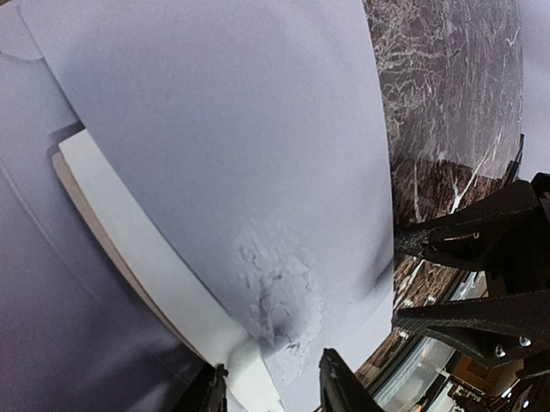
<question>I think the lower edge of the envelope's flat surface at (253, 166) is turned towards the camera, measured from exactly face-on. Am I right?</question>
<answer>no</answer>
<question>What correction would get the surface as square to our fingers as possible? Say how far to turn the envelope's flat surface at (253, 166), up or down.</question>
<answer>turn it down by 4 deg</answer>
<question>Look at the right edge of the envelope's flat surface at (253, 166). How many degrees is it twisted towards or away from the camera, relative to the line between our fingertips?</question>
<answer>away by 37 deg</answer>
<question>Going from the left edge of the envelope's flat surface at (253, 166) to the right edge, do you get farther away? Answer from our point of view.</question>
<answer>yes</answer>
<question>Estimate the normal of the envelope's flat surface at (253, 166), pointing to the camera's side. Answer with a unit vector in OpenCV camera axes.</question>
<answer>[0.62, 0.26, -0.74]</answer>
